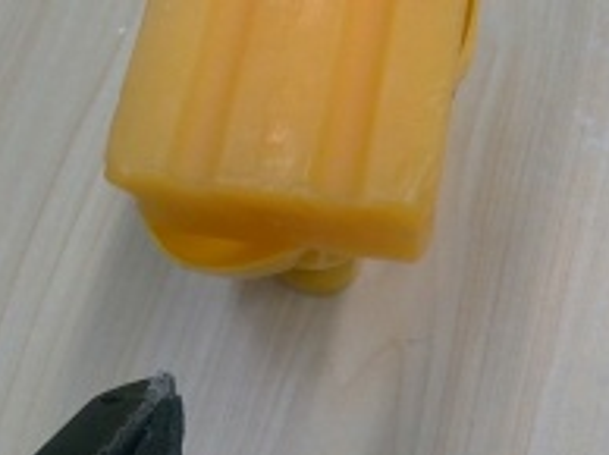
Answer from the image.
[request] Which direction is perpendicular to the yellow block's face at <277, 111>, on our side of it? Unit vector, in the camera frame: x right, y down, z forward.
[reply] [-0.14, -0.39, -0.91]
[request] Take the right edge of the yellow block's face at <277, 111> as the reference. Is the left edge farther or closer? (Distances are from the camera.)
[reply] Farther.
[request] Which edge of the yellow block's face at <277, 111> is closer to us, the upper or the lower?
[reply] The lower edge.
